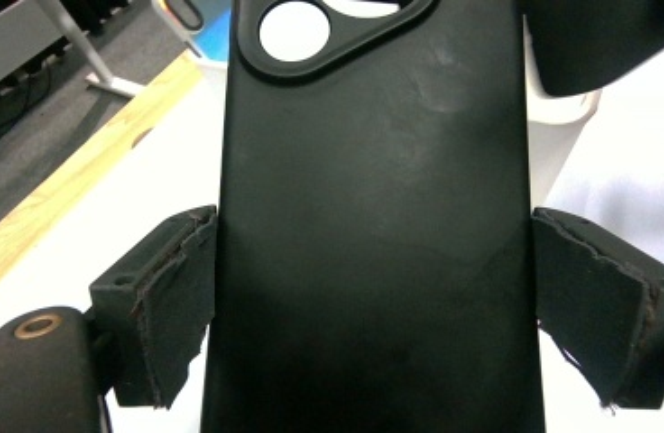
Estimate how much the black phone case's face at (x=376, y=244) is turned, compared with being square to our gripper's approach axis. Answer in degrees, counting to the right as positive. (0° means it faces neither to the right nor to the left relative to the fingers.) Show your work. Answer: Normal (right, down, forward): [-0.07, -0.14, -0.99]
Fingers: [0.01, -0.30, 0.95]
Result: -4
